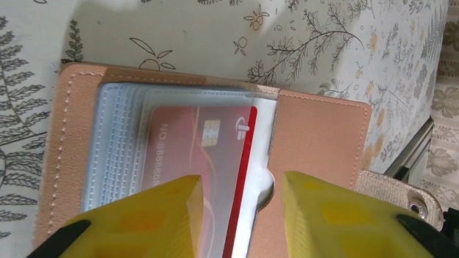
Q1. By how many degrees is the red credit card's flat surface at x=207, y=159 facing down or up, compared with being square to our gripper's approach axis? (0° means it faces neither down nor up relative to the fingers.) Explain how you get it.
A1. Normal (right, down, forward): (0.65, 0.31, -0.69)
Fingers: (0.03, -0.57, 0.82)
Result: 10° up.

